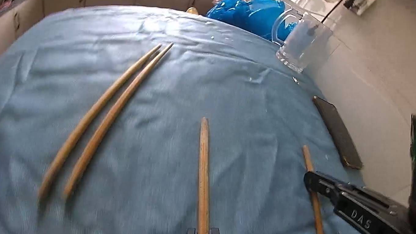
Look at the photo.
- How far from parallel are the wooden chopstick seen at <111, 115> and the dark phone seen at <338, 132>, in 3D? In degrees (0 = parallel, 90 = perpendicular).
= 24°
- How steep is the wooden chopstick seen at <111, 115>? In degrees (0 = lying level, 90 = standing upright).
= 0°
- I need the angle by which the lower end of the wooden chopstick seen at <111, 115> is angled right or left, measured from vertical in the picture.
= 34° left
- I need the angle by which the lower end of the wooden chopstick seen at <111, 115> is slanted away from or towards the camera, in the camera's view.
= 47° towards
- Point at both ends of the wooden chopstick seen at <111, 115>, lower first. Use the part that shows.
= <66, 198> and <172, 43>
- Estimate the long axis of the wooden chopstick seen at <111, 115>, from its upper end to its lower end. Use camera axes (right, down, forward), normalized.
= [-0.18, 0.65, -0.74]
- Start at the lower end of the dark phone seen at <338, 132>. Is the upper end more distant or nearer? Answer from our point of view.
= More distant
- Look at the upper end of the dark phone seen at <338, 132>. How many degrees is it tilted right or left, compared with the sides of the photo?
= 28° left
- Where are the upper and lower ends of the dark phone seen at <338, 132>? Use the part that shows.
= <316, 95> and <356, 170>
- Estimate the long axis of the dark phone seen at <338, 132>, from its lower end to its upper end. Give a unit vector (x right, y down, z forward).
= [-0.22, -0.75, 0.63]
